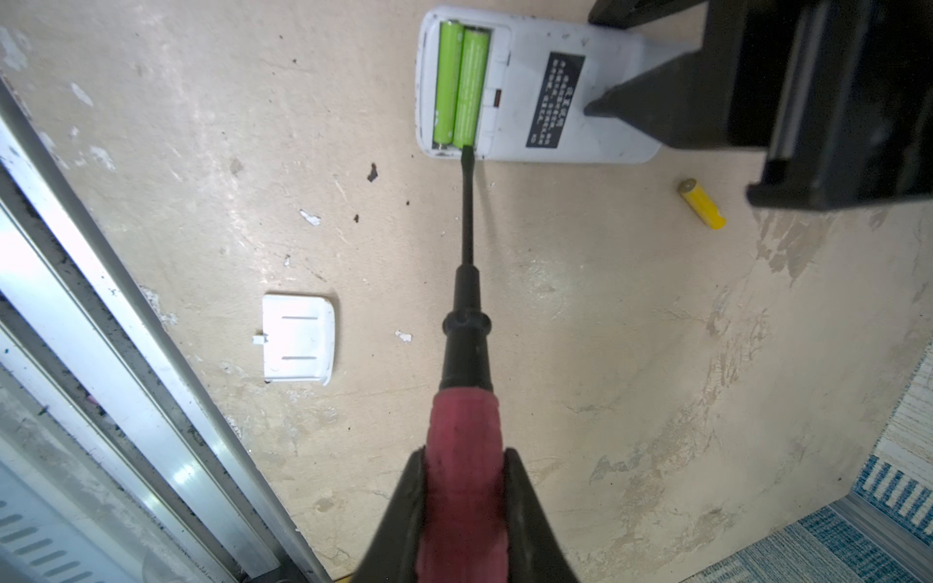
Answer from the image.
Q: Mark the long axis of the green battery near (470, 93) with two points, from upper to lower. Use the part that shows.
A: (477, 28) and (463, 148)
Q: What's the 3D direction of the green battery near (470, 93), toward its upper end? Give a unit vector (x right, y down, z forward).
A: x=0.14, y=-0.84, z=-0.53
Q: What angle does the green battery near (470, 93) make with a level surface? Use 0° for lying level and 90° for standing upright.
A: 9°
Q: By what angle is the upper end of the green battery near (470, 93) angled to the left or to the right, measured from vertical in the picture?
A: Right by 7°
